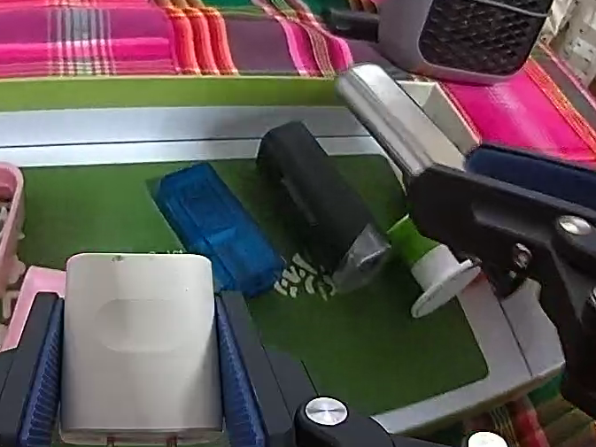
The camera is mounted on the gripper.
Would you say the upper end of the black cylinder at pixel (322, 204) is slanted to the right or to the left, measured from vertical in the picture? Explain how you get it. Ends: upper (269, 130); lower (372, 280)
Result: left
